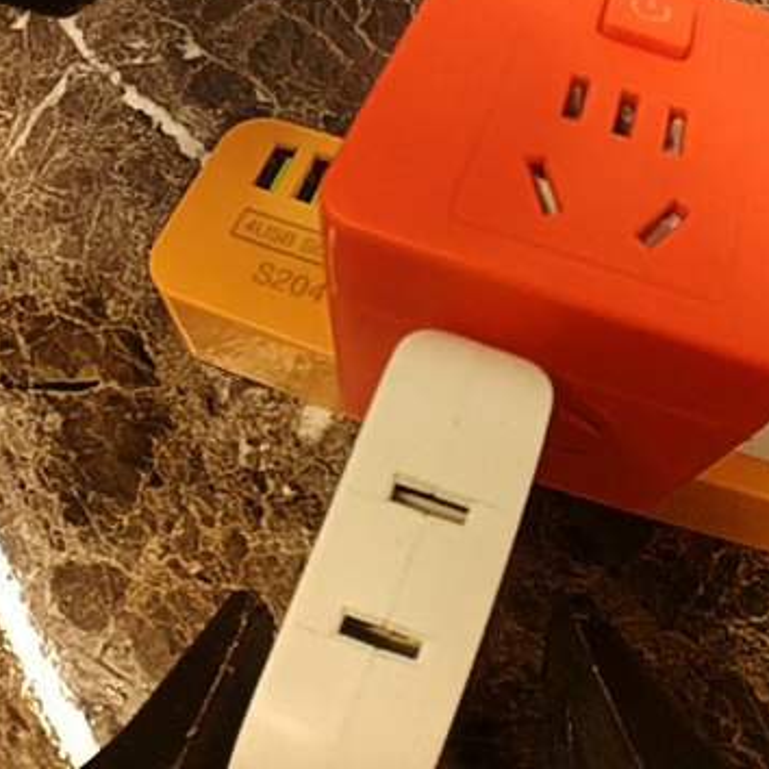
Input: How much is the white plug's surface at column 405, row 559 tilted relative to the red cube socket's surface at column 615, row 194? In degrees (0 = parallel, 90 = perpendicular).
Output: 2°.
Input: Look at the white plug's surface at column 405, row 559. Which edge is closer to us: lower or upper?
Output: The lower edge.
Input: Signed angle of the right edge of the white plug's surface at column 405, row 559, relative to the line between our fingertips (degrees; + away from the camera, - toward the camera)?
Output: 3
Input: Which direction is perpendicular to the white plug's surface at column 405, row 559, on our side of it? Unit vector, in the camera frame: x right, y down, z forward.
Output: [0.01, -0.39, -0.92]
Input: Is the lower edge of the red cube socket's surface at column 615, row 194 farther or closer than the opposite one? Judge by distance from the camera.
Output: Closer.
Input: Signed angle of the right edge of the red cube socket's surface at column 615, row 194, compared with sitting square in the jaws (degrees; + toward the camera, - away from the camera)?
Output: -2
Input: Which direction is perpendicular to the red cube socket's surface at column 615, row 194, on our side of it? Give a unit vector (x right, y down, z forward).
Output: [-0.01, -0.37, -0.93]
